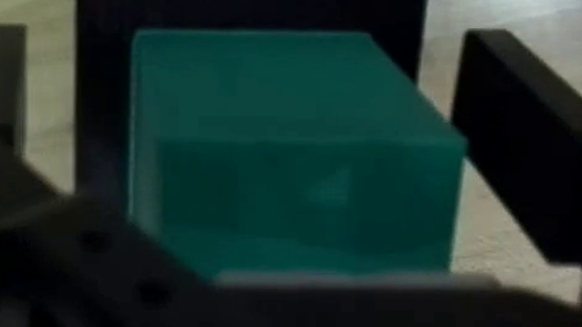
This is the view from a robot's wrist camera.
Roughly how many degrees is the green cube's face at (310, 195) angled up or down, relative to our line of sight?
20 degrees down
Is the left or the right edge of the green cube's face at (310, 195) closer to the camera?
left
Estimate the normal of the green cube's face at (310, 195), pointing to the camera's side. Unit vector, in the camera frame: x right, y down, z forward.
[0.17, 0.31, -0.94]
